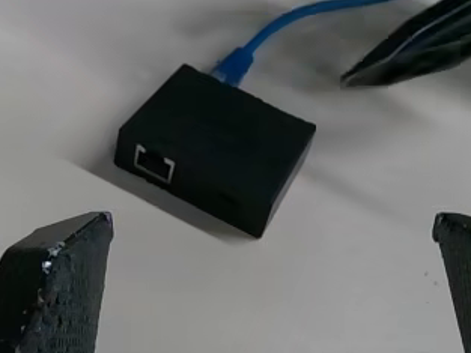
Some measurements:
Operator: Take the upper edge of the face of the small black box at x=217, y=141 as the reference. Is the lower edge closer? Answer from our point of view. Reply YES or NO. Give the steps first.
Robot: Normal (right, down, forward): [0.20, -0.63, -0.75]
Result: YES
